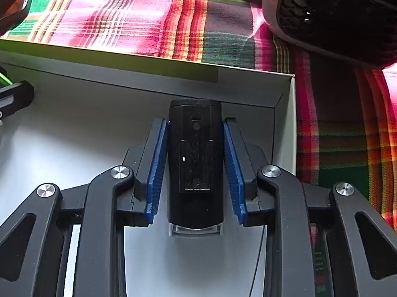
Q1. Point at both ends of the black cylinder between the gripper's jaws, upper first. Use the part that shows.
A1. x=197, y=99 and x=194, y=228

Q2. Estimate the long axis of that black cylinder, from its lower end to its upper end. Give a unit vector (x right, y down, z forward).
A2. x=0.01, y=-0.98, z=0.18

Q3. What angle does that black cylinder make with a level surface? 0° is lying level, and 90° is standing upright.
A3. 7°

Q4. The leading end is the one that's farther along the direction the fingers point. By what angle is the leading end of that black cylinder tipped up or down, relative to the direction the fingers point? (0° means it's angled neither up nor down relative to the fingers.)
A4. 45° up

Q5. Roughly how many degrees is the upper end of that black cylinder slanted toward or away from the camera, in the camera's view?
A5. 7° away

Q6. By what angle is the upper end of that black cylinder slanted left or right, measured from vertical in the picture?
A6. 1° right

